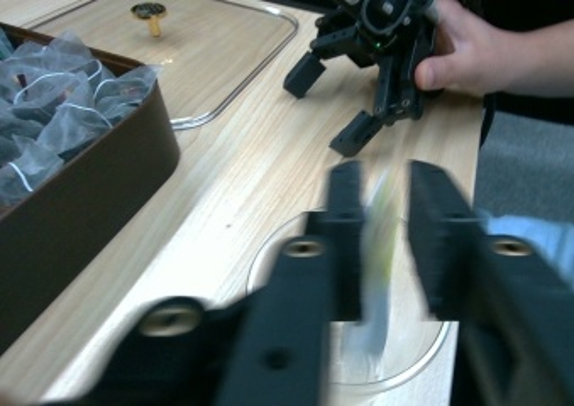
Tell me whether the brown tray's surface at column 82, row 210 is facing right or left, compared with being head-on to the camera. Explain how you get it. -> Normal (right, down, forward): [0.91, 0.30, -0.30]
Result: right
